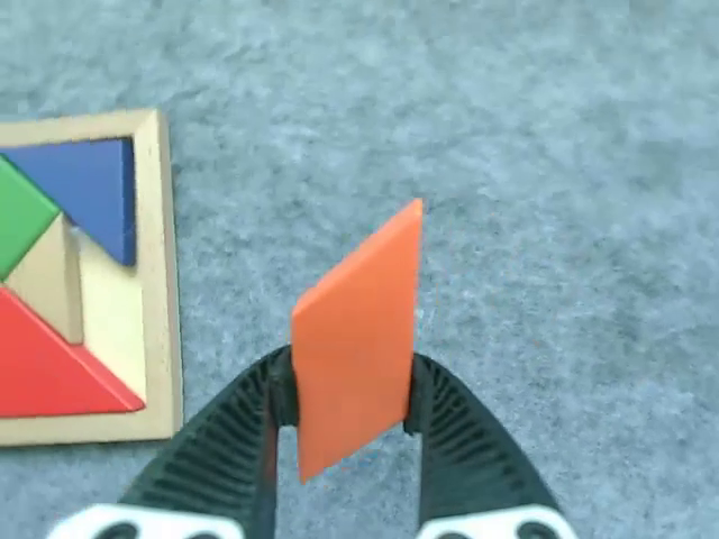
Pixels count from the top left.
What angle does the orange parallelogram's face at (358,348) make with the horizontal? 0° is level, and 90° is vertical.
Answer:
22 degrees
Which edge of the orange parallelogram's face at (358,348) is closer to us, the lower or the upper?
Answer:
upper
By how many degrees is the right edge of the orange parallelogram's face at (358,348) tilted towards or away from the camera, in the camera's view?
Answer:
towards by 3 degrees
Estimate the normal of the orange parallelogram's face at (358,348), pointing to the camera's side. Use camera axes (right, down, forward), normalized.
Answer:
x=-0.05, y=0.31, z=-0.95
